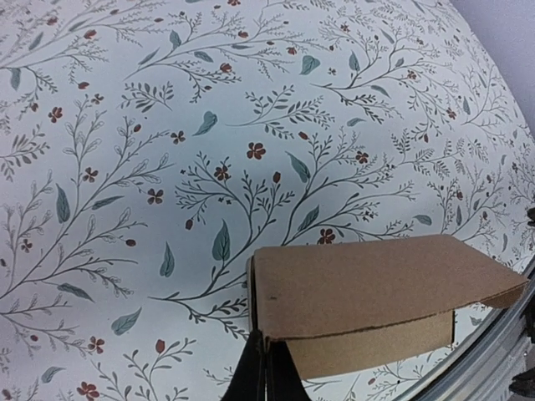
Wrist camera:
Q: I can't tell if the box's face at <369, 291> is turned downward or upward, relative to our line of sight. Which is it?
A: Up
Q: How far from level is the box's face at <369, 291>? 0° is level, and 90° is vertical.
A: 62°
